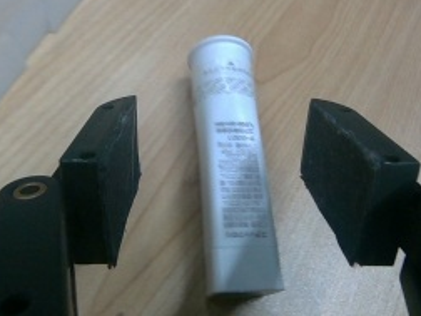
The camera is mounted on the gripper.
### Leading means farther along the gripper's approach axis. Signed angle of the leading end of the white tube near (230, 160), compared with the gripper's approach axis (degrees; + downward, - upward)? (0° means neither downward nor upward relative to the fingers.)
-44

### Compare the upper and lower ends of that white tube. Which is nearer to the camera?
lower

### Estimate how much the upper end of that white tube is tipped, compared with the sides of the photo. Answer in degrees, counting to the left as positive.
6

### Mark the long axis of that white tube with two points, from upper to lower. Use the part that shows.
(217, 36) and (245, 294)

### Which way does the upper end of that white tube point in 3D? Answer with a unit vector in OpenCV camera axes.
x=-0.07, y=-0.93, z=0.37

